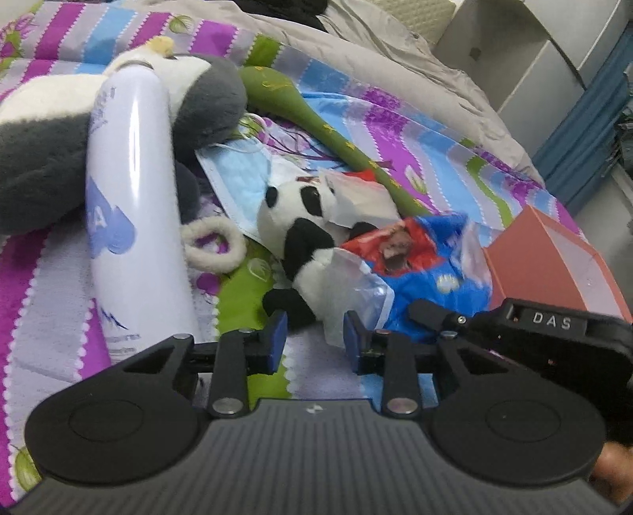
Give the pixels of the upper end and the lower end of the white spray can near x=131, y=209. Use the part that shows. x=139, y=62 and x=154, y=355
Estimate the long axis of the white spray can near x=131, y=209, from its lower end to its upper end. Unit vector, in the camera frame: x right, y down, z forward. x=-0.22, y=-0.97, z=0.10
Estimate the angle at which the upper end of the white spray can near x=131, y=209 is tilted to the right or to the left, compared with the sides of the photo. To the left by 3°.
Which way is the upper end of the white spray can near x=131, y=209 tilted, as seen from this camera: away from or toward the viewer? Away from the viewer.
